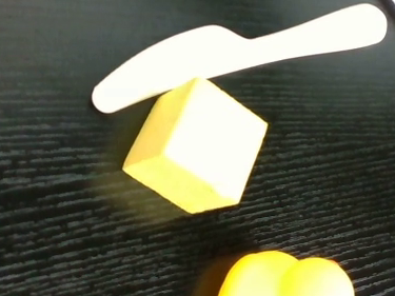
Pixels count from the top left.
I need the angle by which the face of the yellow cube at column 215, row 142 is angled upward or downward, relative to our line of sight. Upward by 15 deg.
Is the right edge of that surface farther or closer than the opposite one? Farther.
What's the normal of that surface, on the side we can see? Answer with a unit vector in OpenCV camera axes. (0.50, -0.22, -0.84)
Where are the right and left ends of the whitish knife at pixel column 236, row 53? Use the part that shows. column 386, row 21 and column 88, row 84
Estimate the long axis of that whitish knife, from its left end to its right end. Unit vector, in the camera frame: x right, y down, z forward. (0.80, -0.25, 0.55)
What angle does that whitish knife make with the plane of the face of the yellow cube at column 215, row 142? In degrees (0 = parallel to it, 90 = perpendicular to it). 0 deg.
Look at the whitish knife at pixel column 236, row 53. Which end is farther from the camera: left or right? The right end.
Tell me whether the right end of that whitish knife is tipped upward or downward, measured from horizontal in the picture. Upward.
